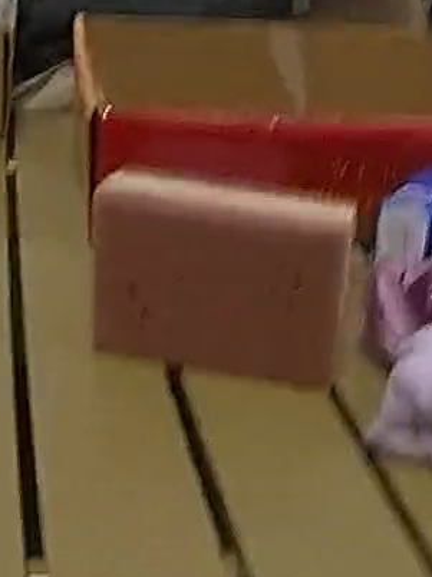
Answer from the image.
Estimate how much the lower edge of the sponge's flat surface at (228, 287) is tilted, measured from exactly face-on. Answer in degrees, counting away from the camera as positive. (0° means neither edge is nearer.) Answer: 25
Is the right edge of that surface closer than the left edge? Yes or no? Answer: yes
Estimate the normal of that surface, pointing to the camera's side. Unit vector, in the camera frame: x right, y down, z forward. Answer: (-0.25, 0.42, -0.87)
